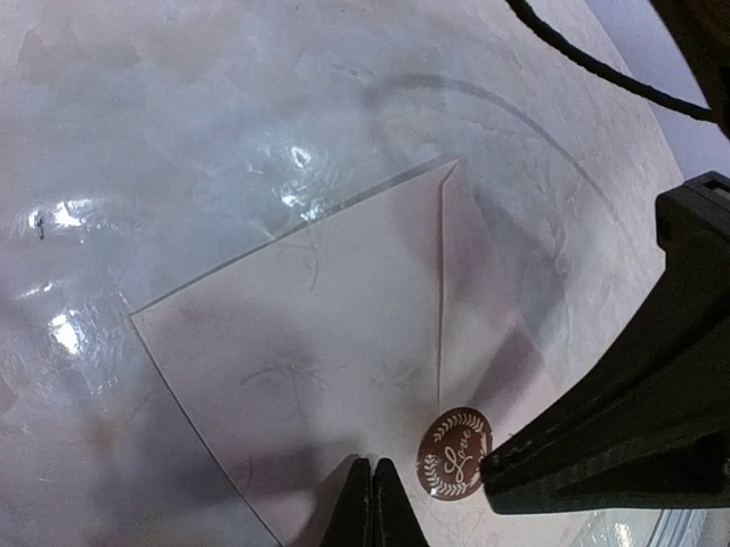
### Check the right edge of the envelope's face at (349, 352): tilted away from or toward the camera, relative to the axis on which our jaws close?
Away from the camera.

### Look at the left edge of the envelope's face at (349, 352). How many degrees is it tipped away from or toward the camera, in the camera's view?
28° toward the camera.

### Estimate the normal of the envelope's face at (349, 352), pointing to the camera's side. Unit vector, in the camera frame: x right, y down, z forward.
[0.50, -0.22, -0.84]

